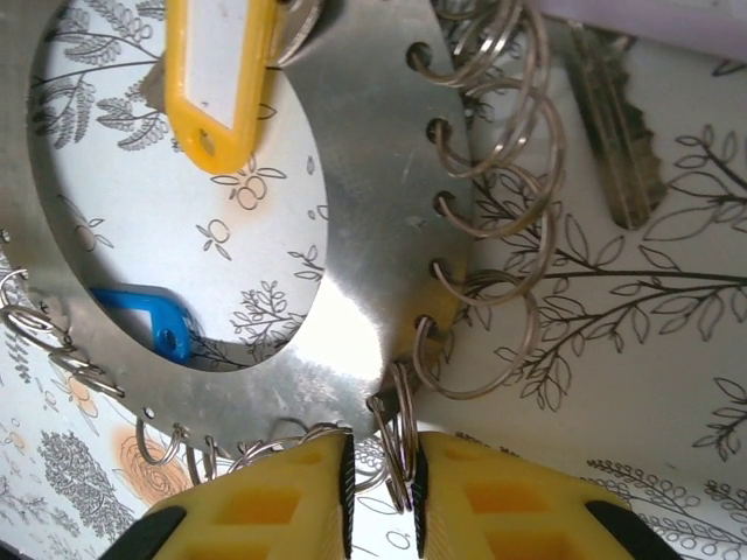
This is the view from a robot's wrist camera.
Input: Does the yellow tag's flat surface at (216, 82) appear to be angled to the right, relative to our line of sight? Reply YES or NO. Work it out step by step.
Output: Normal (right, down, forward): [-0.46, 0.45, -0.76]
Result: NO
